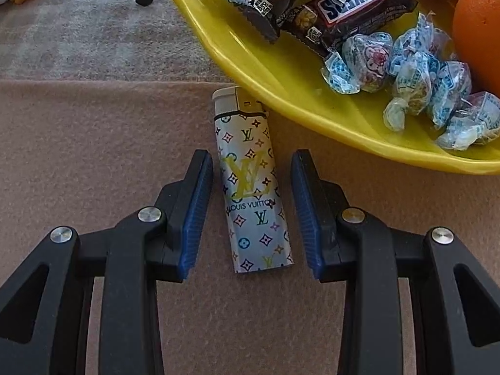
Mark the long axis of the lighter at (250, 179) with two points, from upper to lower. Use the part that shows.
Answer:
(235, 87) and (266, 270)
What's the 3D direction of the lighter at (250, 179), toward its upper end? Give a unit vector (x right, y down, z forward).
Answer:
(-0.16, -0.96, 0.22)
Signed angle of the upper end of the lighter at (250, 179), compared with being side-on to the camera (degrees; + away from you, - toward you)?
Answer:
15
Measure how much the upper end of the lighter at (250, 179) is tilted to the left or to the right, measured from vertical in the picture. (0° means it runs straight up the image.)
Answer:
10° to the left
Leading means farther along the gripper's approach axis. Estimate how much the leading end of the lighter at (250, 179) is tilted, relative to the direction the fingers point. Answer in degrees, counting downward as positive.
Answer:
-42
